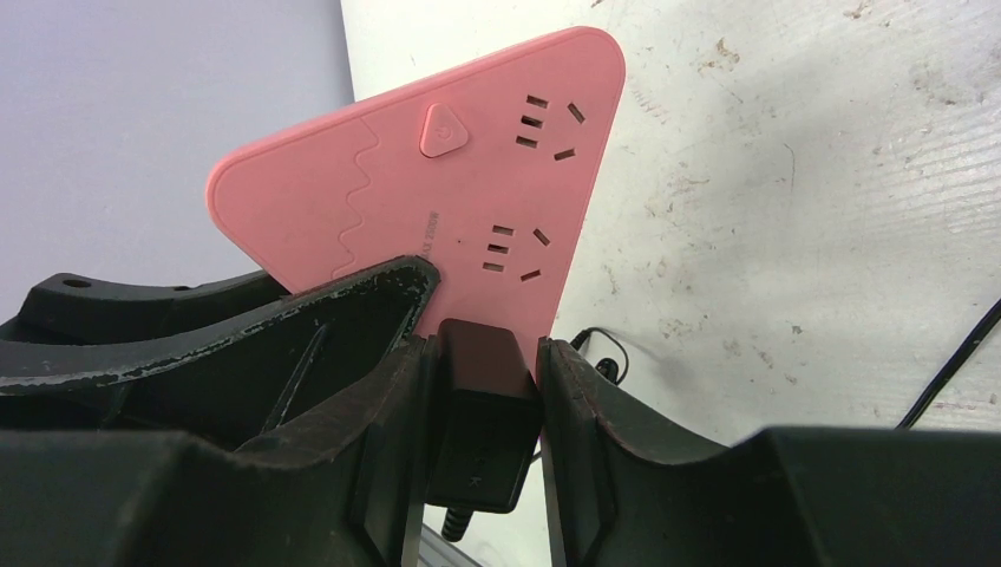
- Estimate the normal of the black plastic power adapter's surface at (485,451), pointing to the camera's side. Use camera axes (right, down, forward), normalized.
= x=0.14, y=0.27, z=-0.95
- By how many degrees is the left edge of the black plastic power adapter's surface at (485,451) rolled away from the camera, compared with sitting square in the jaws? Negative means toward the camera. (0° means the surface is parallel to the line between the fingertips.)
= -8
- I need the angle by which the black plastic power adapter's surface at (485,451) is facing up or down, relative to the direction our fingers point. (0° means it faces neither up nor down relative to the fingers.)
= Up by 34°
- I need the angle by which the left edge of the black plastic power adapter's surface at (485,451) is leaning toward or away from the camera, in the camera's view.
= Toward the camera by 8°
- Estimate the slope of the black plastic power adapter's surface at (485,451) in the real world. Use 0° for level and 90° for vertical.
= 66°
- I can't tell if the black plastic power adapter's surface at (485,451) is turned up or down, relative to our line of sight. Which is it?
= Down
